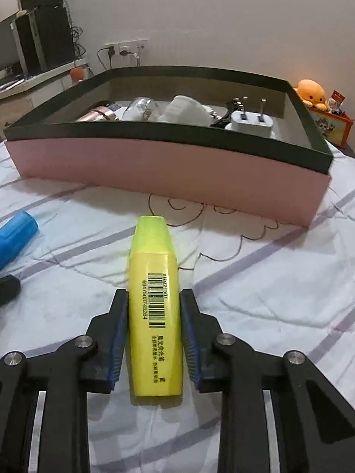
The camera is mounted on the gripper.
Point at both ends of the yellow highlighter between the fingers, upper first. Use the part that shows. column 149, row 215 and column 159, row 396
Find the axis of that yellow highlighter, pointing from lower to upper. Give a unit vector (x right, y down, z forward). [-0.11, -0.84, 0.53]
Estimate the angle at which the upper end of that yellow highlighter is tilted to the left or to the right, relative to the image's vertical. 3 degrees left.
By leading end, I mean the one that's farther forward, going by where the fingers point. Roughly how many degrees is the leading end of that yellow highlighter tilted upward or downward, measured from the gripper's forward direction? 43 degrees up.
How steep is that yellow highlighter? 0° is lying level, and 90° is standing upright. 8 degrees.
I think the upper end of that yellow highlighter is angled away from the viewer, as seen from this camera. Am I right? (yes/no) Yes.
